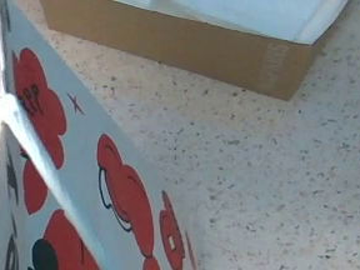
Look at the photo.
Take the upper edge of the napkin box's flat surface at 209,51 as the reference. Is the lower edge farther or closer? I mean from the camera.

farther

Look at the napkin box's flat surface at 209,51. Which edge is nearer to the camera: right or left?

right

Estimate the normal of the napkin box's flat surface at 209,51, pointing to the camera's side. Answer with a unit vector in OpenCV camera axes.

(-0.43, 0.78, -0.45)

